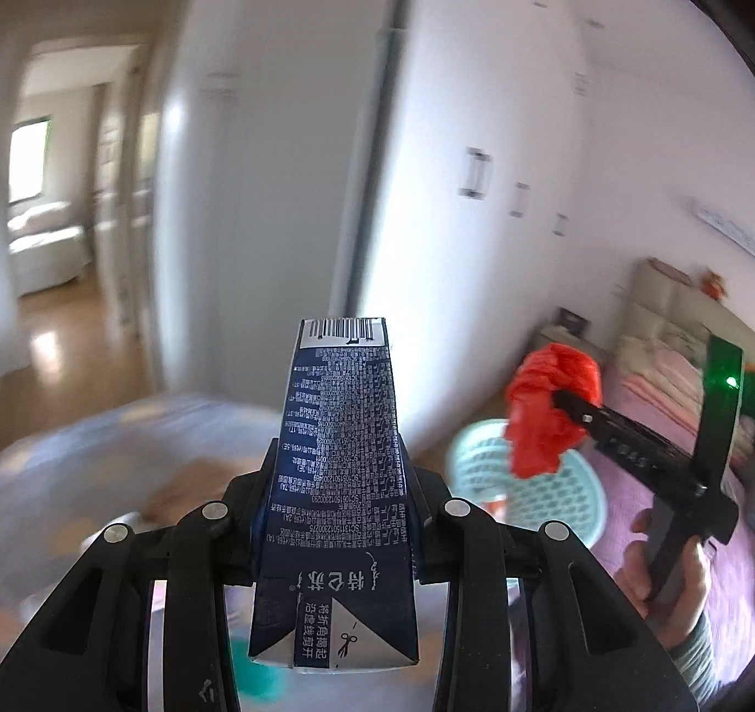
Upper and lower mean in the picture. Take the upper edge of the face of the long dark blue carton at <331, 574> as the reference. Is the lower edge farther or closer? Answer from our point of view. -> Closer.
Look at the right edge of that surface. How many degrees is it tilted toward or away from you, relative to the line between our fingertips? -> Toward me by 2°.
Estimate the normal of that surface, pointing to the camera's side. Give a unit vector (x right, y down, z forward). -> [0.05, -0.82, -0.58]
